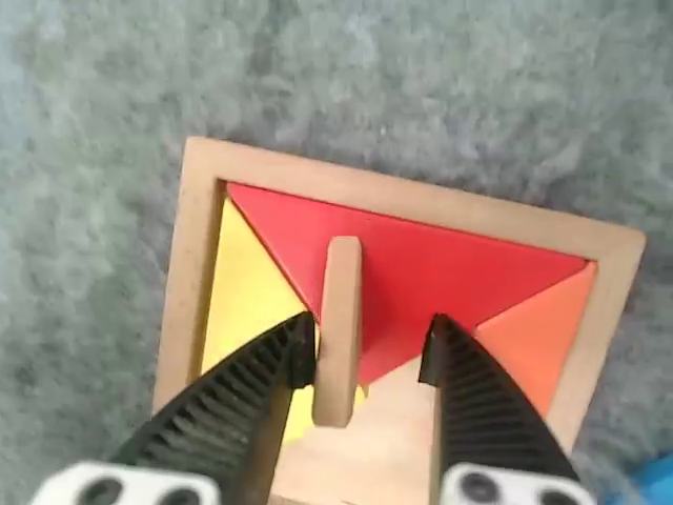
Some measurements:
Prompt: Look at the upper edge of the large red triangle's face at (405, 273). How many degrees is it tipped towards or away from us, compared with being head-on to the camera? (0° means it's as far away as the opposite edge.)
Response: towards by 16°

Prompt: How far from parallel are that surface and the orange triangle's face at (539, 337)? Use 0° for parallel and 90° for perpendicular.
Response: 1°

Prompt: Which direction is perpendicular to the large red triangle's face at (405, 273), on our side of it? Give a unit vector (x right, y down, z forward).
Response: [-0.12, 0.24, -0.96]

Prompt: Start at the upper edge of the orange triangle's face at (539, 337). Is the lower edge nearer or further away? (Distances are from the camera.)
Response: further away

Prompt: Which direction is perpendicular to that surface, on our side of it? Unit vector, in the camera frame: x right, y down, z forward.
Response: [-0.12, 0.22, -0.97]

